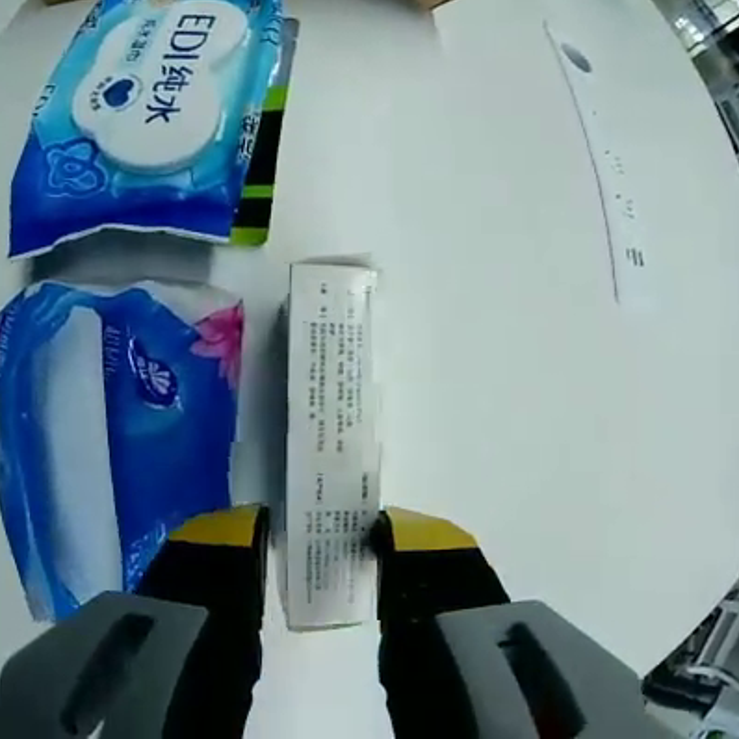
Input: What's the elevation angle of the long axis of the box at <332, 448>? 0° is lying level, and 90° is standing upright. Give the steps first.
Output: Ends: lower <329, 630>; upper <334, 264>
Axis, upper to lower (right, down, forward): x=0.01, y=0.99, z=-0.16
Up: x=0.32, y=-0.01, z=-0.95
Result: 8 degrees.
